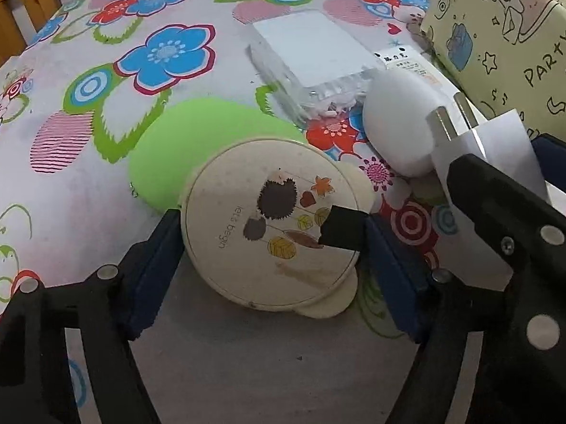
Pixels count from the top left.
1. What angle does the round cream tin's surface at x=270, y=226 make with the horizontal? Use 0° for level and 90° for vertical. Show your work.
Normal (right, down, forward): (0.16, -0.29, -0.94)
Up: (0.01, -0.42, -0.91)
Result: 11°
